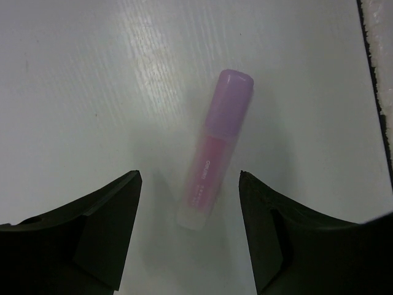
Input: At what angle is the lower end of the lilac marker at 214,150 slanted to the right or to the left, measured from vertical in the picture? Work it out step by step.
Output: Ends: lower 188,228; upper 240,72
Result: To the left by 18°
